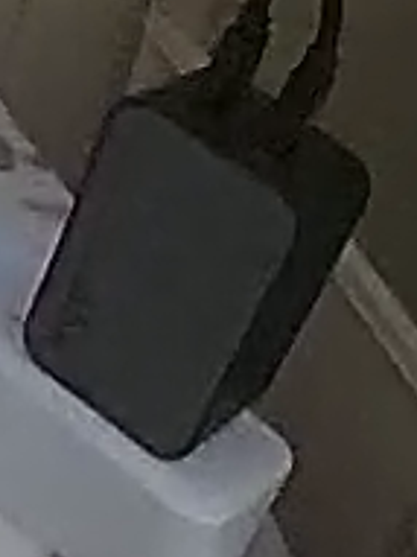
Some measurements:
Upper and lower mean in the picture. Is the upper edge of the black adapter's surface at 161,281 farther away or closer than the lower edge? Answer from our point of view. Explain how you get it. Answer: Normal (right, down, forward): x=-0.39, y=0.32, z=-0.86
Result: closer
